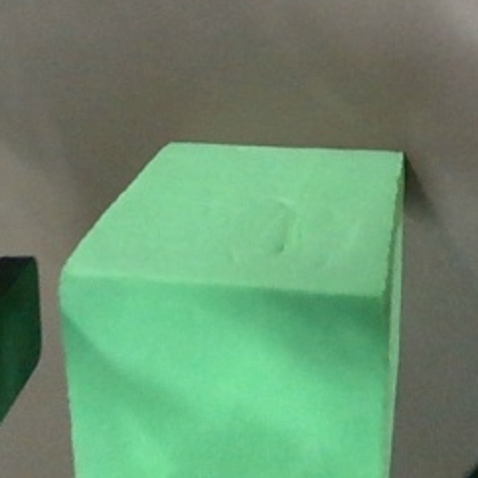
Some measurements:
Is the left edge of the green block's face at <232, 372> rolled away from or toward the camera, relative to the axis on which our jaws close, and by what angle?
away by 7°
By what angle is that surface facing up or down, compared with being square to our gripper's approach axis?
down by 5°
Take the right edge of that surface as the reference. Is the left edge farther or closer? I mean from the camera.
farther
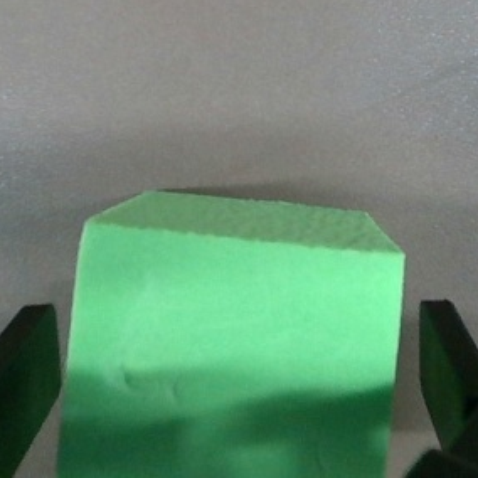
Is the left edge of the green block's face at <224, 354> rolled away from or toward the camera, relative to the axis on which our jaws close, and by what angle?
away by 1°
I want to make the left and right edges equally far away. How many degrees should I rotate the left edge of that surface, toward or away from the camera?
turn it toward the camera by 5°
